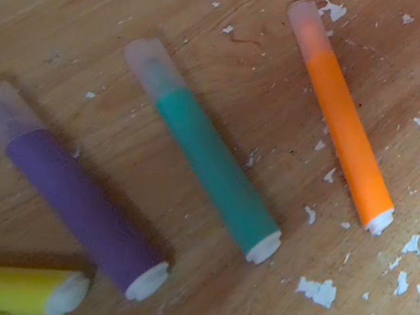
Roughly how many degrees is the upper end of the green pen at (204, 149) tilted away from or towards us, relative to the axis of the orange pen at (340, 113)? 4° away.
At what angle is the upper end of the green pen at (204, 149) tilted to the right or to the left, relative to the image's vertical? 32° left.
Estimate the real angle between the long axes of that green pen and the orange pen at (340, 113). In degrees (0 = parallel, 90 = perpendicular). 12°.
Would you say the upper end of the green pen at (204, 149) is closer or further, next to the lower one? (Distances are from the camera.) Further.
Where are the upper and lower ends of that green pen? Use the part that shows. (136, 40) and (270, 255)
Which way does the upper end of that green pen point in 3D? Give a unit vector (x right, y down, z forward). (-0.49, -0.78, 0.37)
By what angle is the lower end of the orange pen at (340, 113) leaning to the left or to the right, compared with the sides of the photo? 21° right.
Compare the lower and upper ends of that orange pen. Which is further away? Upper.
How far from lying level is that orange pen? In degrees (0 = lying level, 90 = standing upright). 0°.
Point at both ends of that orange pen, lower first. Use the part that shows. (384, 230) and (298, 1)
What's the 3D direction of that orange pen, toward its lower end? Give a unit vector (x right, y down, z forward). (0.32, 0.89, -0.31)
